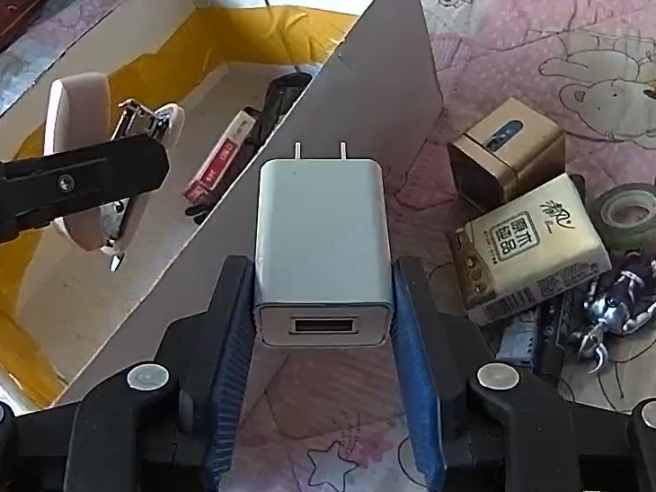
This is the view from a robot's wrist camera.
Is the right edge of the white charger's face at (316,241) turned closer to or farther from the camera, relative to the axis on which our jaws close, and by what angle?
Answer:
0°.
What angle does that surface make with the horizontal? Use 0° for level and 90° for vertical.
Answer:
17°.
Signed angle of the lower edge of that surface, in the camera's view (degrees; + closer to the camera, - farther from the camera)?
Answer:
35
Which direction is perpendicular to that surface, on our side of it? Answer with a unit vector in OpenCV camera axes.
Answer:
[0.01, -0.57, -0.82]
